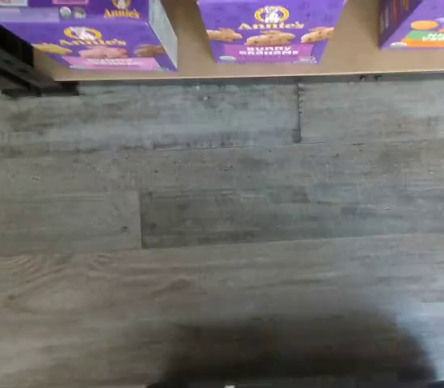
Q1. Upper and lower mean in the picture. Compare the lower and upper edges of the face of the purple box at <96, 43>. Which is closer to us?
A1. upper

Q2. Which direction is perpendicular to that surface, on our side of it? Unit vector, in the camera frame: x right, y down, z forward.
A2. [0.01, 1.00, 0.00]

